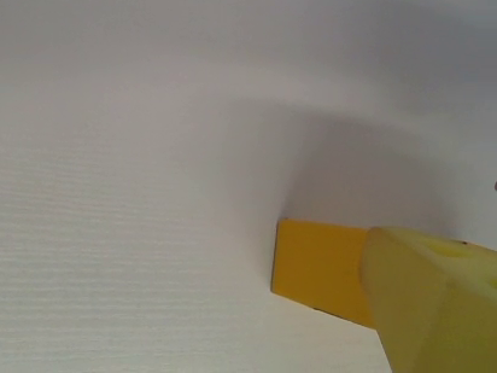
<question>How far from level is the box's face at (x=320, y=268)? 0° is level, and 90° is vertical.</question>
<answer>86 deg</answer>
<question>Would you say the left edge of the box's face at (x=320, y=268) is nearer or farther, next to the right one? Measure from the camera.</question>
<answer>farther</answer>
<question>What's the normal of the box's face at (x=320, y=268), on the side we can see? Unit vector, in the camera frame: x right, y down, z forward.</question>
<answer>(-0.77, -0.08, -0.64)</answer>
